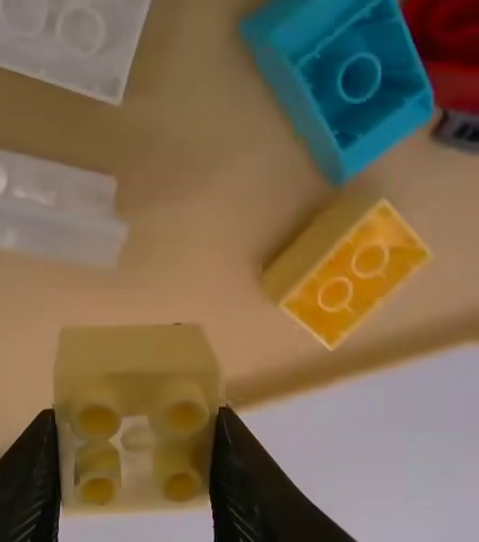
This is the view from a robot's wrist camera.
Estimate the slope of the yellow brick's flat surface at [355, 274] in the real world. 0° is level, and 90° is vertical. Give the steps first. Normal (right, down, forward): x=0.32, y=0.32, z=-0.89
Up: x=0.34, y=0.38, z=-0.86
Result: 4 degrees
